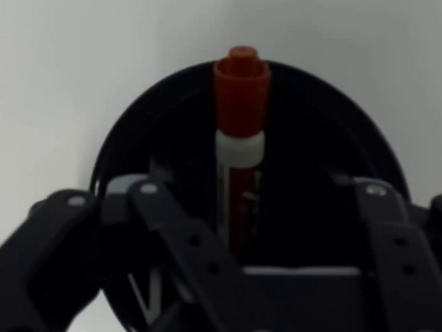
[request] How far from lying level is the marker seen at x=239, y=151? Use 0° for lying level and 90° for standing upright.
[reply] 43°
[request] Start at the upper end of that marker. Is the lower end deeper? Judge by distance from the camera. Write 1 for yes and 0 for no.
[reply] 1
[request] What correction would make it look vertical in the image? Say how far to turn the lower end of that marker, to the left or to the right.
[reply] Turn it 2° to the right
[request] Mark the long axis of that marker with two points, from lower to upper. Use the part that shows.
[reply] x=237, y=259 and x=242, y=46
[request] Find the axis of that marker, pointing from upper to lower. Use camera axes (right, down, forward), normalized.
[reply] x=-0.01, y=0.84, z=0.55
